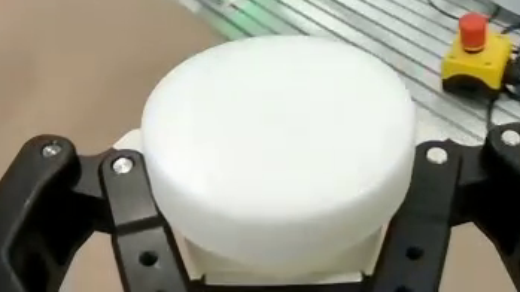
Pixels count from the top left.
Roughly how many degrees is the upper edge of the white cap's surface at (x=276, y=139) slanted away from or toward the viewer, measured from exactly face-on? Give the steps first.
Normal (right, down, forward): [-0.10, -0.65, -0.76]
Result: away from the viewer by 41 degrees
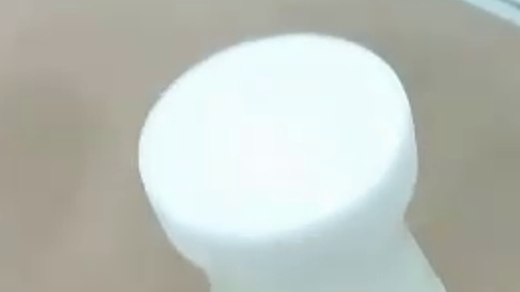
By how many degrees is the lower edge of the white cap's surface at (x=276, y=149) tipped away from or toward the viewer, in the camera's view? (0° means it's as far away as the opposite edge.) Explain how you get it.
Normal (right, down, forward): [-0.18, -0.66, -0.73]
Result: toward the viewer by 42 degrees
